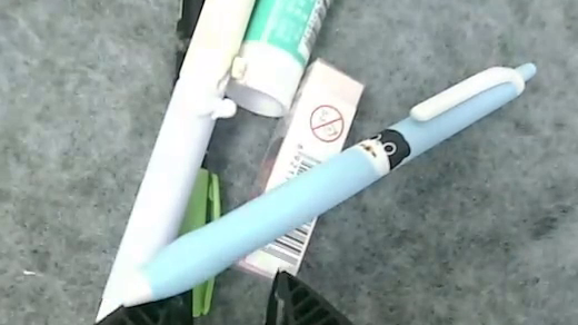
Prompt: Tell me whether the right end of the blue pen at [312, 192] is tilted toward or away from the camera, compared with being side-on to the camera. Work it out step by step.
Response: Ends: right [534, 64]; left [120, 303]
Axis, left to right (right, down, forward): (0.80, -0.44, 0.41)
Result: Away

